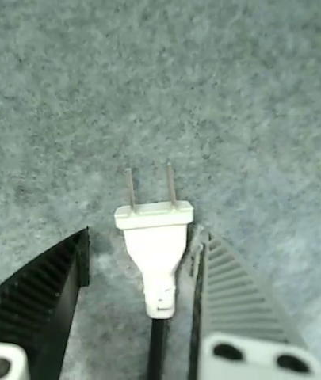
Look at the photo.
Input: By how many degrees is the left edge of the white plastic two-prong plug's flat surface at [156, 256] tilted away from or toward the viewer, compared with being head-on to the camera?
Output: Toward by 2 deg.
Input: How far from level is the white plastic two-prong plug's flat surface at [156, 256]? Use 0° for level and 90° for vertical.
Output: 3 deg.
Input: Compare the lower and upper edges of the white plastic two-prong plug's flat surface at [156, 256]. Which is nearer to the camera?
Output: Upper.
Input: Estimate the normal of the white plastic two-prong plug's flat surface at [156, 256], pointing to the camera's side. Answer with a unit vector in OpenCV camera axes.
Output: [0.05, 0.20, -0.98]
